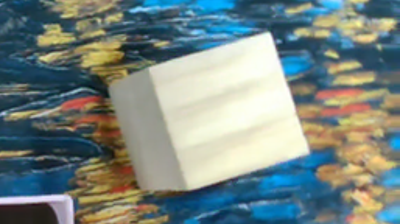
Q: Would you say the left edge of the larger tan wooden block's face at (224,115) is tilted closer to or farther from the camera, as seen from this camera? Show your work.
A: Normal (right, down, forward): (0.42, -0.13, -0.90)
Result: Closer
